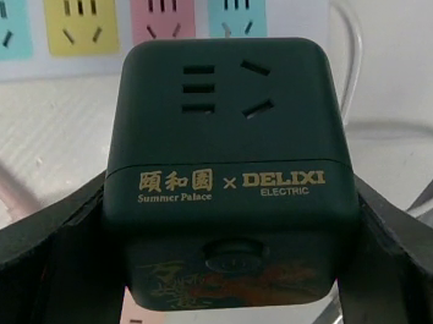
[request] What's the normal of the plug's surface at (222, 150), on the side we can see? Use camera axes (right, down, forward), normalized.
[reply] x=-0.05, y=-0.54, z=-0.84
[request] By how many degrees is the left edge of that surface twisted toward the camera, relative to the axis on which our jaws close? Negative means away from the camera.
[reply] 1
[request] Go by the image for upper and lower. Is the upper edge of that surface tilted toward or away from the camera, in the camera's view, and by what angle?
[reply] away from the camera by 34°
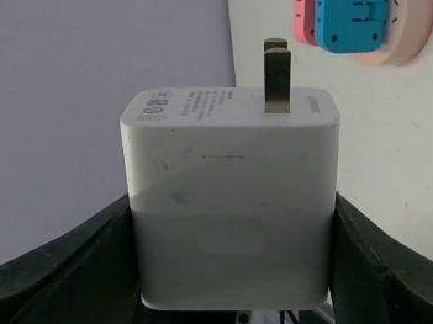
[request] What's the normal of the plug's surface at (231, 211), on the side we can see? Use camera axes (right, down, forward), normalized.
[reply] x=-0.07, y=0.42, z=-0.90
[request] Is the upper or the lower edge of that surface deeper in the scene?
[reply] the lower edge
